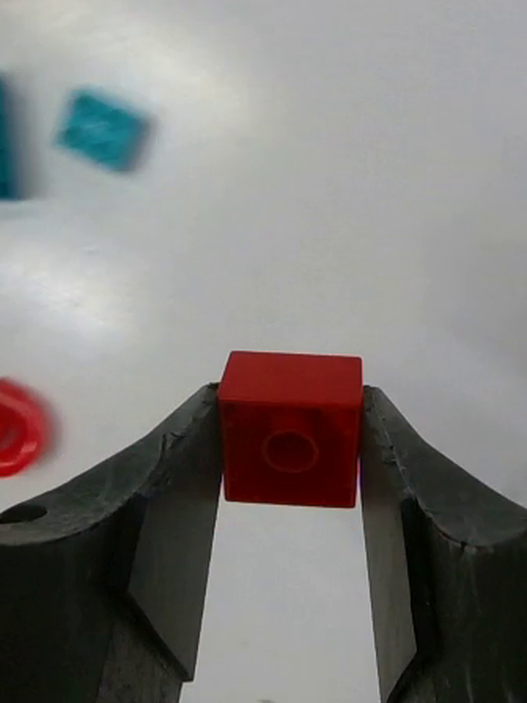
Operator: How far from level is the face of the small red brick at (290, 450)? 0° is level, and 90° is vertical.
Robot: 20 deg
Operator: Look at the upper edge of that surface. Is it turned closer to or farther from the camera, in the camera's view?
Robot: Closer
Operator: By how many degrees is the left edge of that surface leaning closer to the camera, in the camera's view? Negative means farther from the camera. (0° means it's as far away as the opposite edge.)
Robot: -7
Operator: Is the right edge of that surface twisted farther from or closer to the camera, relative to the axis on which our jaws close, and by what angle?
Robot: Closer by 3 deg
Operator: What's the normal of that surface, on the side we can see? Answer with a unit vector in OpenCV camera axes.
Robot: [-0.13, 0.54, -0.83]
